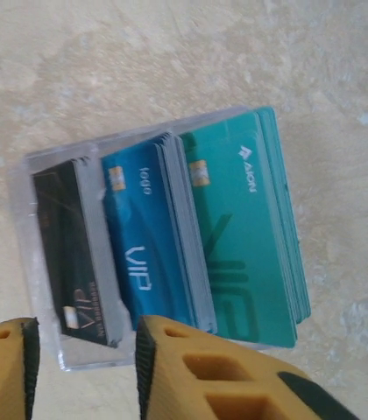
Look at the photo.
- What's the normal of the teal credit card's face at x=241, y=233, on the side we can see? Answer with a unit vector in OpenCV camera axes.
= x=-0.46, y=0.12, z=-0.88
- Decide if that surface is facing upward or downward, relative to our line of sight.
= down
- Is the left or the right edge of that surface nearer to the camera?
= right
